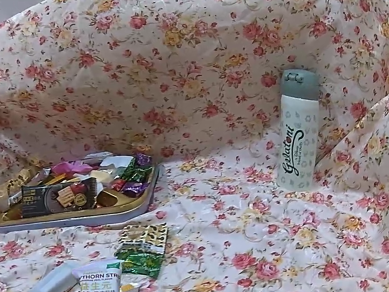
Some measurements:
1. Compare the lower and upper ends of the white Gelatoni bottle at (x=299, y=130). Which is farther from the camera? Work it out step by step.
Ends: lower (x=296, y=191); upper (x=296, y=68)
Axis, upper to lower (right, down, forward): x=0.07, y=0.97, z=0.25
Result: the lower end
